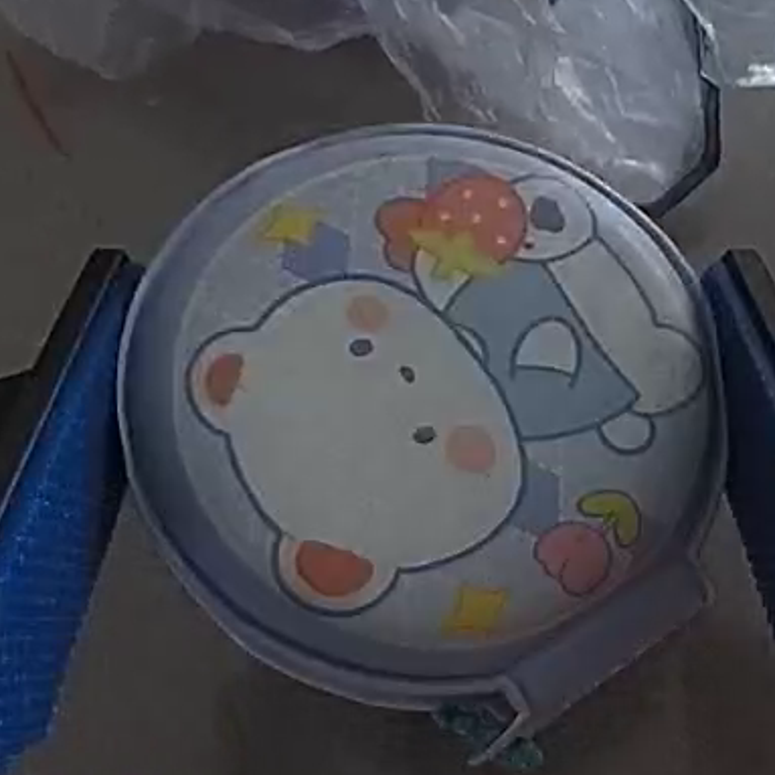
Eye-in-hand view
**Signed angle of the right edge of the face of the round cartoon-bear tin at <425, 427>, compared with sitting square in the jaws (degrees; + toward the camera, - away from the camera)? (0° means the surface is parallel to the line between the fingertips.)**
-2

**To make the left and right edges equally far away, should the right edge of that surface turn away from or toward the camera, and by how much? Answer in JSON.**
{"turn": "toward", "degrees": 3}

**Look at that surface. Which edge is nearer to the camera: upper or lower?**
lower

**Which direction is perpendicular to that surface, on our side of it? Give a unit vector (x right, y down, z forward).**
[0.03, -0.34, -0.94]

